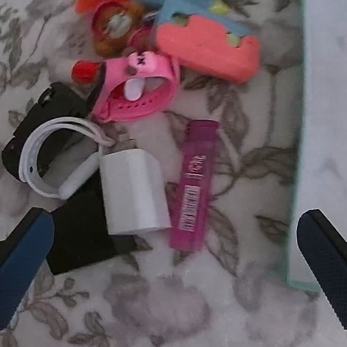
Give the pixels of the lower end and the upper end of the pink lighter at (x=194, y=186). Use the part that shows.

(x=185, y=253) and (x=201, y=118)

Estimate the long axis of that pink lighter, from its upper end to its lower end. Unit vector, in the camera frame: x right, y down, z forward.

x=-0.13, y=0.98, z=-0.16

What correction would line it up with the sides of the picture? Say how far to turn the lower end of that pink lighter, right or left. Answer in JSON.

{"turn": "right", "degrees": 7}

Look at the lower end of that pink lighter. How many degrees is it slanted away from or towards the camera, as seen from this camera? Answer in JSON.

{"direction": "towards", "degrees": 8}

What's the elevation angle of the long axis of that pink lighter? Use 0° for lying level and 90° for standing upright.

1 deg

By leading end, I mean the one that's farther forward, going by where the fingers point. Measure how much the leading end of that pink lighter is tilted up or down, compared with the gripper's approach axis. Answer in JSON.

{"direction": "up", "degrees": 56}

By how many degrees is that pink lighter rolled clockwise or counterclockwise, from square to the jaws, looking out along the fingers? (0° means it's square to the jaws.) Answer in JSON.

{"direction": "clockwise", "degrees": 9}

